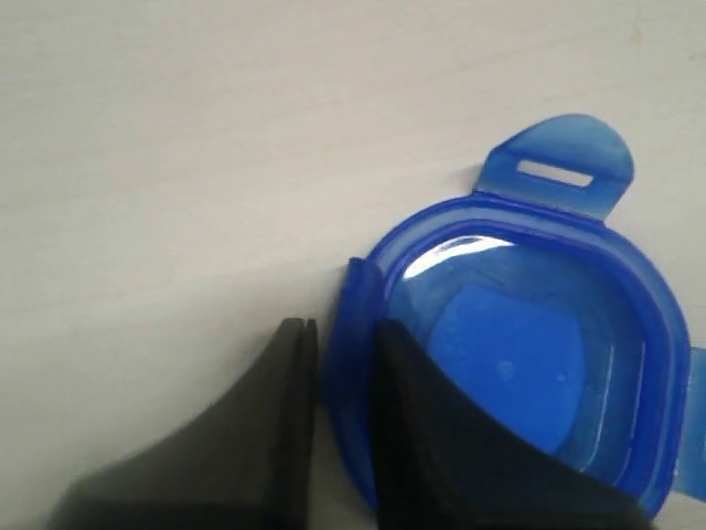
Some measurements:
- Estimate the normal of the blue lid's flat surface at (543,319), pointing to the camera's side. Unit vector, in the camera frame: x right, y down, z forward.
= x=0.02, y=-0.05, z=-1.00
